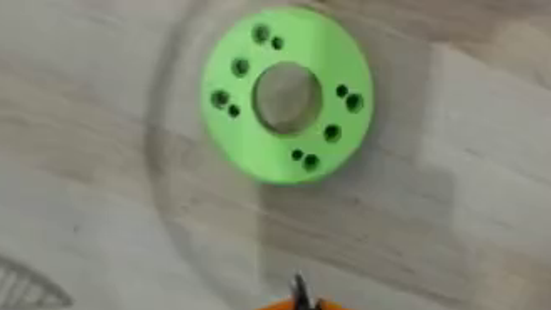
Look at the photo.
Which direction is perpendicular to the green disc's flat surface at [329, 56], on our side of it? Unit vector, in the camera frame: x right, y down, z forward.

x=0.00, y=0.19, z=-0.98

